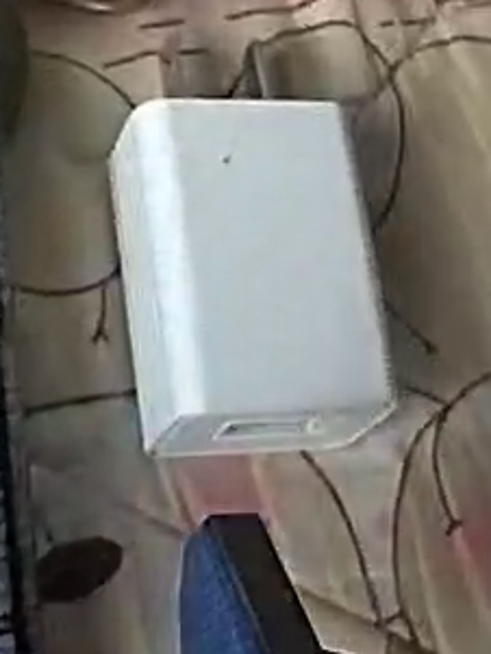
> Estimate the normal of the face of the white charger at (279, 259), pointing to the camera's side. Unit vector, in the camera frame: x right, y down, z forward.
x=0.30, y=-0.31, z=-0.90
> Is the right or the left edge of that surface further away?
right
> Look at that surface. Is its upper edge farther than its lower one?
yes
